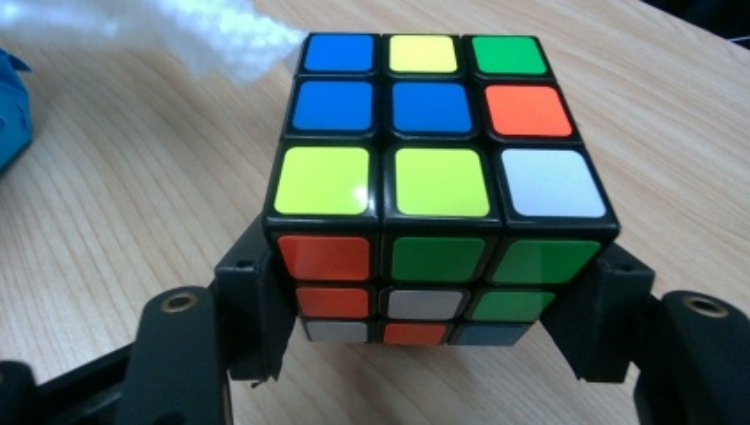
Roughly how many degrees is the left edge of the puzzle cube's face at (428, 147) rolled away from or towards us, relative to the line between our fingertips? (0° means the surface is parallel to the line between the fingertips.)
Towards by 1 degree

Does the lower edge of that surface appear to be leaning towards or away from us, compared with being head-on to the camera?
Towards

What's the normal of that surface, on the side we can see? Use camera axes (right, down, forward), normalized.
[0.02, -0.56, -0.83]

